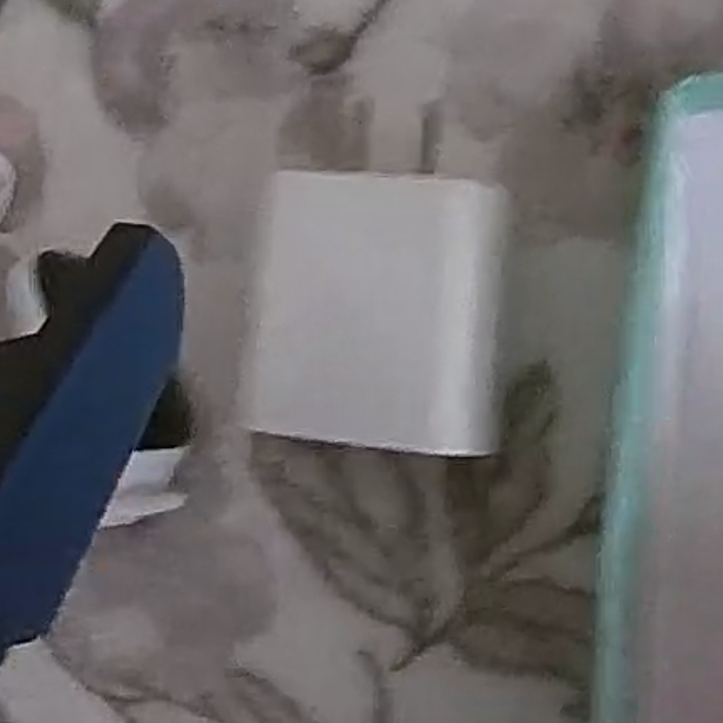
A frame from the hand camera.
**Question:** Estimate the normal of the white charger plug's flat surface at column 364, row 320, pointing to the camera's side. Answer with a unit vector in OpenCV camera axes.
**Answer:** (-0.27, -0.05, -0.96)

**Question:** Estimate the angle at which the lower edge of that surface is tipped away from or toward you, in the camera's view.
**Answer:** Toward me by 5 degrees.

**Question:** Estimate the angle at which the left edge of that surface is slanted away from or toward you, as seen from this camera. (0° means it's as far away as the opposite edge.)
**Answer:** Away from me by 15 degrees.

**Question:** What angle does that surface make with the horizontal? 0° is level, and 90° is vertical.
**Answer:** 2 degrees.

